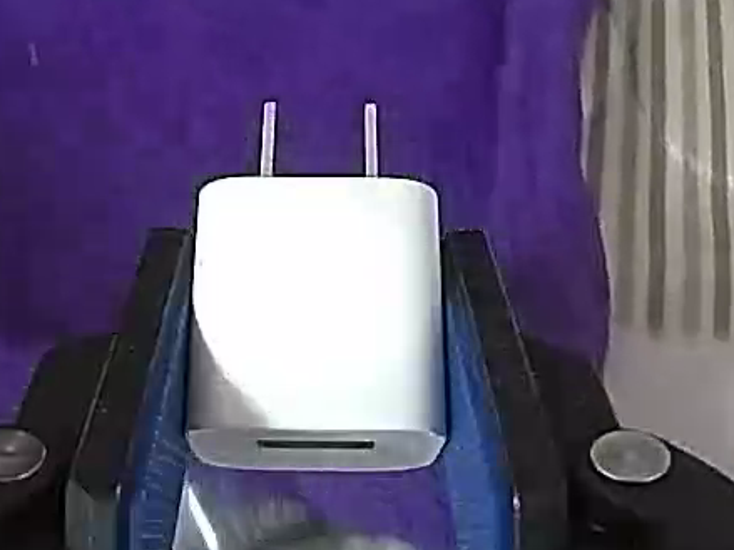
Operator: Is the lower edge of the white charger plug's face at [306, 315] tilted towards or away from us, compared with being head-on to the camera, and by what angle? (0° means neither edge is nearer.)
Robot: 10 degrees towards us
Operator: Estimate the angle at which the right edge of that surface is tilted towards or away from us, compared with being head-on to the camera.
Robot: 4 degrees towards us
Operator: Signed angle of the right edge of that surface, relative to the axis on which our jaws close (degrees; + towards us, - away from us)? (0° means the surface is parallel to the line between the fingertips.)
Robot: 3
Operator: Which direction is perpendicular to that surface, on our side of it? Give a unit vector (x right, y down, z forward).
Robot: (-0.01, -0.22, -0.98)
